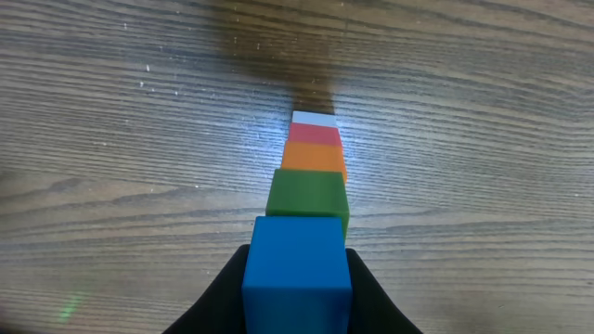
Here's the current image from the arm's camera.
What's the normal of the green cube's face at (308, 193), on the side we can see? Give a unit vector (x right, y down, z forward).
(0.03, -0.83, -0.55)

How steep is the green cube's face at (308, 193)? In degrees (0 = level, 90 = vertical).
84°

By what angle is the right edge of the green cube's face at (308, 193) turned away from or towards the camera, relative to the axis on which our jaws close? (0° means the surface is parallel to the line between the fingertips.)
Away from the camera by 1°

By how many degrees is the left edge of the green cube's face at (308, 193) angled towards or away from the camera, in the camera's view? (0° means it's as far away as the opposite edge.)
Towards the camera by 5°

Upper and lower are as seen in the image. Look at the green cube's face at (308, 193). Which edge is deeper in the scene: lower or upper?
The upper edge

